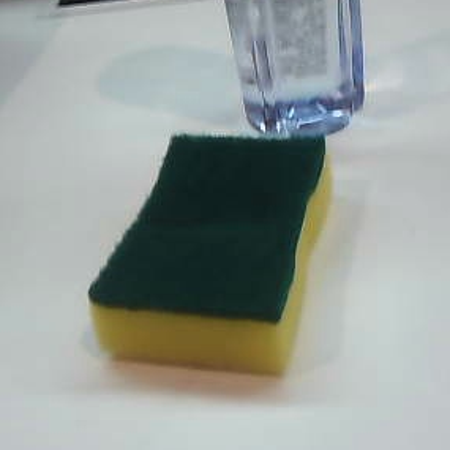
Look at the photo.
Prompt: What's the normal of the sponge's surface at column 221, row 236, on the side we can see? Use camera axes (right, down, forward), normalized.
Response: (-0.17, -0.76, -0.63)

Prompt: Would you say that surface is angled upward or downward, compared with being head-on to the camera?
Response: up

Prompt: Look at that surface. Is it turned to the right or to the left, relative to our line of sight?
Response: left

